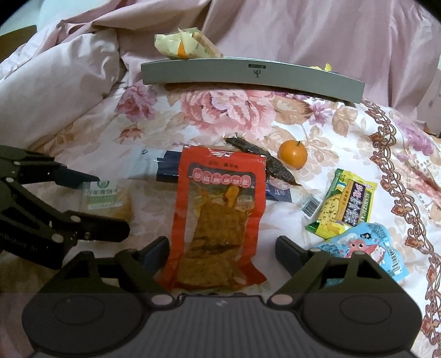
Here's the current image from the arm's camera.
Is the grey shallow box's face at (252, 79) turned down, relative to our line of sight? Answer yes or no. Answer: Yes.
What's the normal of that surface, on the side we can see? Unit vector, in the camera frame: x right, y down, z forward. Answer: [-0.18, 0.68, -0.71]
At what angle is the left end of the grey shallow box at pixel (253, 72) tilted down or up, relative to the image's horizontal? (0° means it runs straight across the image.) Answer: Up by 5 deg.
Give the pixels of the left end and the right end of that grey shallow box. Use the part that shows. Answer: (141, 74) and (363, 95)
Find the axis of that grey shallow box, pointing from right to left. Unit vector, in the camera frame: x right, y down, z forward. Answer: [-0.98, -0.12, 0.14]
